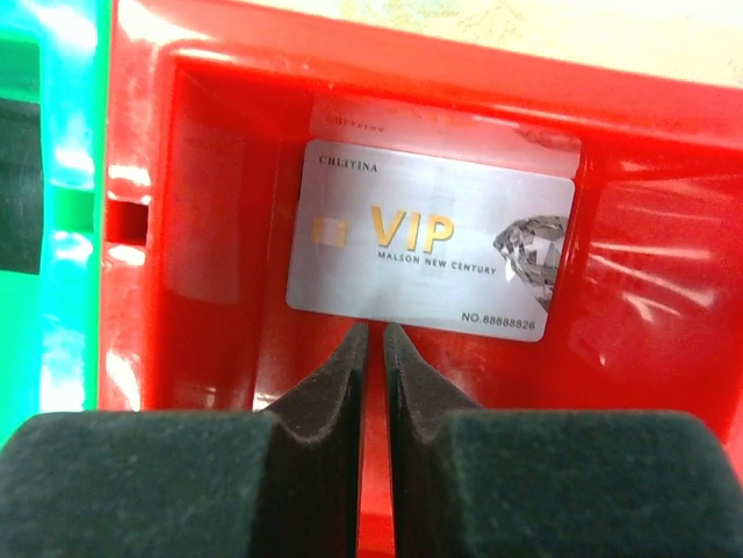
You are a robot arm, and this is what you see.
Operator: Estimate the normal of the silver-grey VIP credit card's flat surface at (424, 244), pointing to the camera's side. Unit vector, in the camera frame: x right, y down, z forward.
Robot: (-0.05, 0.18, -0.98)
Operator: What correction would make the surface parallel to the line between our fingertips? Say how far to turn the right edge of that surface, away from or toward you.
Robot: turn it 2° away from me
